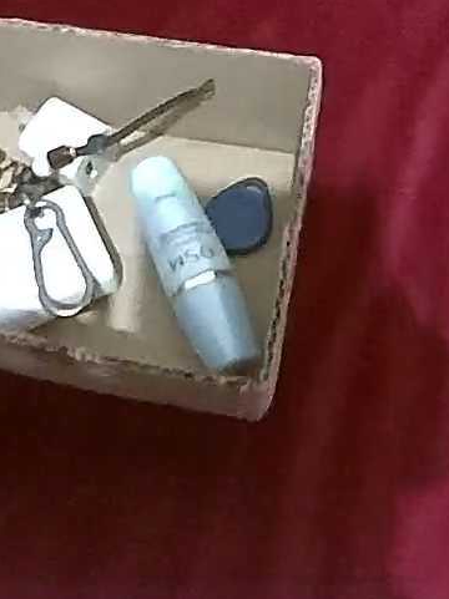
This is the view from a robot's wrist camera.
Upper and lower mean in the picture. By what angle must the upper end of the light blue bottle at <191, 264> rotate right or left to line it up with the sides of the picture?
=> Turn it right by 22 degrees
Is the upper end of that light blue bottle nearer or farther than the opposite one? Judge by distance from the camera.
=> Farther
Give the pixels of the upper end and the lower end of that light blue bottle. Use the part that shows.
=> <148, 157> and <236, 370>
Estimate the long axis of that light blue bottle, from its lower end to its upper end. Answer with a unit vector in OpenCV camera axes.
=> x=-0.37, y=-0.88, z=0.28
